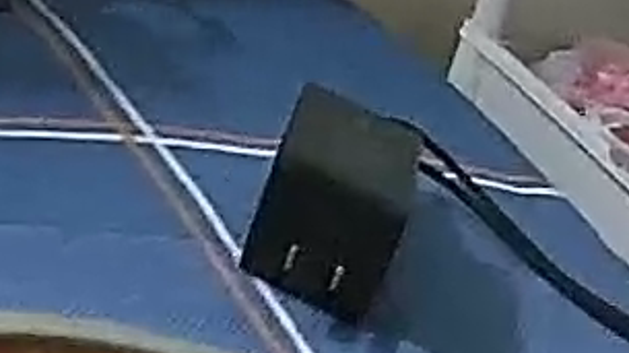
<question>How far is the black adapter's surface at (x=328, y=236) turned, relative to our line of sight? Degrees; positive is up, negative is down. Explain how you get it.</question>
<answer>Normal (right, down, forward): (-0.09, 0.32, -0.94)
Result: -21</answer>
